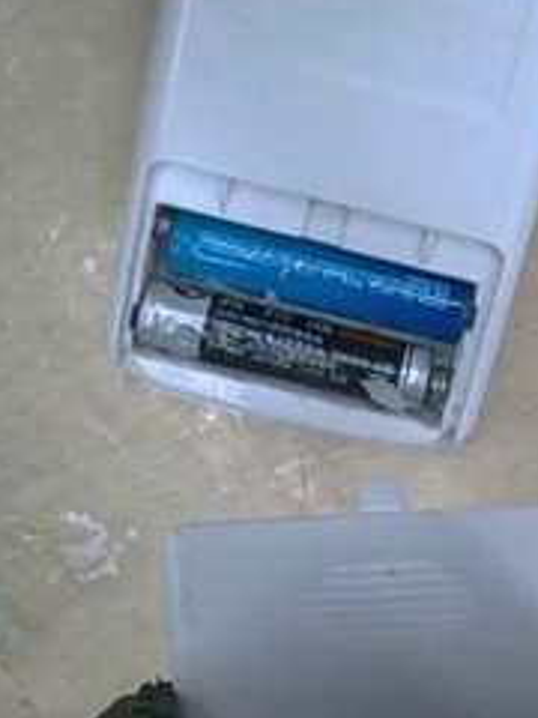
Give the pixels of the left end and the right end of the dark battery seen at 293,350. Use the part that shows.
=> 136,311 and 447,389
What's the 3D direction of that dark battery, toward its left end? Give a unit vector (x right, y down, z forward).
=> (-0.96, -0.24, 0.16)
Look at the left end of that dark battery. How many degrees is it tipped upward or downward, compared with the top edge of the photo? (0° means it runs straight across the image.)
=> up by 14 deg
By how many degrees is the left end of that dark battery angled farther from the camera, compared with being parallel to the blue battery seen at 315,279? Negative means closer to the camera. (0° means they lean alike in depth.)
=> 1
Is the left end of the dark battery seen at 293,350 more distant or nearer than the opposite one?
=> more distant
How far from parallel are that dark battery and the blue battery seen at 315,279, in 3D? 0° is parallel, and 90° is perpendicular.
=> 1 deg
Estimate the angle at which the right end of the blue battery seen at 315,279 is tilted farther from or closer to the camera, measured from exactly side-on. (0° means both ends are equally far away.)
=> closer by 7 deg
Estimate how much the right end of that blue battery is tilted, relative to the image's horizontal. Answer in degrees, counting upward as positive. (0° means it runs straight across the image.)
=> -14
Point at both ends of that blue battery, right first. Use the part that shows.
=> 472,318 and 153,239
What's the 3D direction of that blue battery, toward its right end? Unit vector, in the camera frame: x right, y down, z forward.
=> (0.96, 0.24, -0.14)
